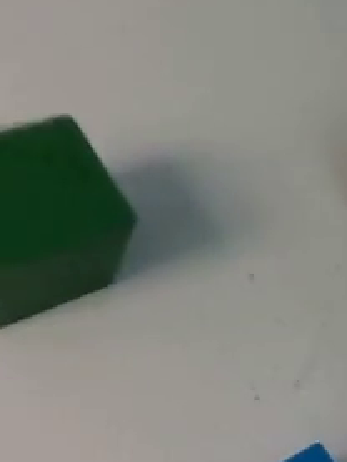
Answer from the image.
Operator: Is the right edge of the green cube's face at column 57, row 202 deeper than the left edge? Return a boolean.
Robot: true
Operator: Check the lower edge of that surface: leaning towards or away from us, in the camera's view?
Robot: towards
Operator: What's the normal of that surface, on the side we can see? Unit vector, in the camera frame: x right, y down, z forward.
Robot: (0.19, -0.57, -0.80)
